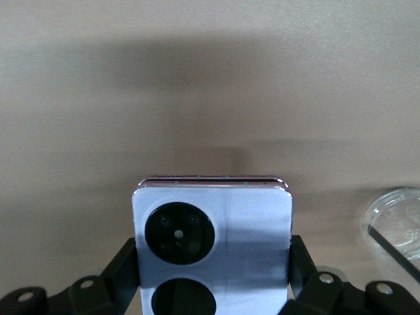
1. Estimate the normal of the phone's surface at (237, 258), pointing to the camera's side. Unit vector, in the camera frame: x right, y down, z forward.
x=-0.07, y=0.25, z=-0.97
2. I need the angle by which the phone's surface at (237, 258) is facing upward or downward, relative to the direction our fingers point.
5 degrees down
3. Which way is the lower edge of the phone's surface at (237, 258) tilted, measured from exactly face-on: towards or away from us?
away
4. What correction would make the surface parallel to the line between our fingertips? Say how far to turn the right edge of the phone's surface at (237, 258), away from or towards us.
0 degrees
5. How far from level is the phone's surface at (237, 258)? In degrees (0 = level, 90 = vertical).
8 degrees
